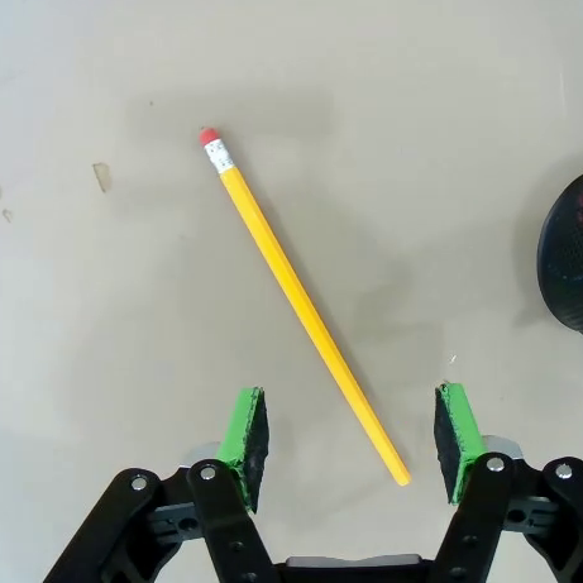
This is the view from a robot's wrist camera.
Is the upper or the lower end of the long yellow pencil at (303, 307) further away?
lower
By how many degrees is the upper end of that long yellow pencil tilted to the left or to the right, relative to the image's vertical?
left by 29 degrees
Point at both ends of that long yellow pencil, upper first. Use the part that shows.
(205, 128) and (406, 484)
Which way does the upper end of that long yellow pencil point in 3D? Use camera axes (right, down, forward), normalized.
(-0.47, -0.84, -0.25)
